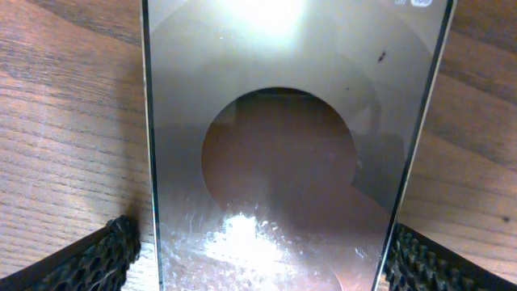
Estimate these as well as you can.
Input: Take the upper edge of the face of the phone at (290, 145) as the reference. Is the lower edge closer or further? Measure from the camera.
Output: Further
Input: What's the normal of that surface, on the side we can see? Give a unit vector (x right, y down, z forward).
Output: [0.00, 0.33, -0.94]
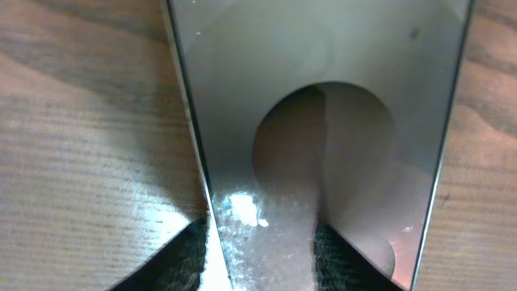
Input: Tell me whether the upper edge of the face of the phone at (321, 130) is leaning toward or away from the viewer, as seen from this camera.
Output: Toward
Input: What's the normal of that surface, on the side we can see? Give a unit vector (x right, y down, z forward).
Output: [0.07, 0.43, -0.90]
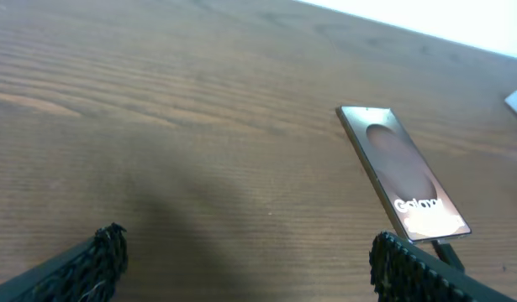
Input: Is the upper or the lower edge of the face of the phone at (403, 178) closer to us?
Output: Lower
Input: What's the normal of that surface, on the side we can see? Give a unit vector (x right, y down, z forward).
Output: [0.28, -0.58, -0.77]
